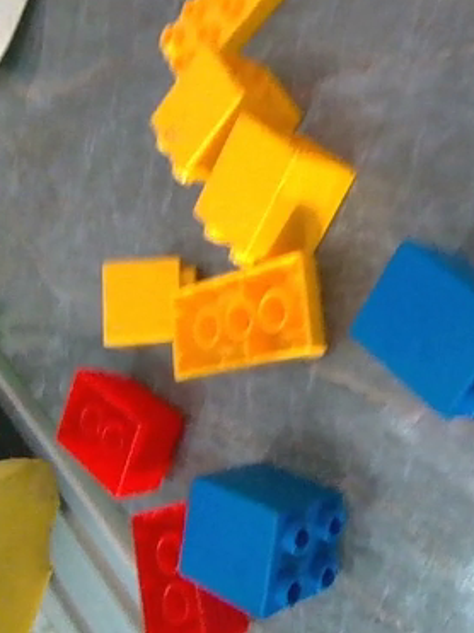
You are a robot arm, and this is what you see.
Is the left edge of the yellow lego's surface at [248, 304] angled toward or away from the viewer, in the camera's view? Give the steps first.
Normal (right, down, forward): x=-0.71, y=0.00, z=-0.71
Result: away from the viewer

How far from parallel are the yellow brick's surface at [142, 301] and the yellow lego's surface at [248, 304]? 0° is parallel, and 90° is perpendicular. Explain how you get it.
Normal (right, down, forward): x=-0.09, y=-0.11, z=-0.99
Other normal: x=-0.71, y=0.00, z=-0.71
Result: 40°

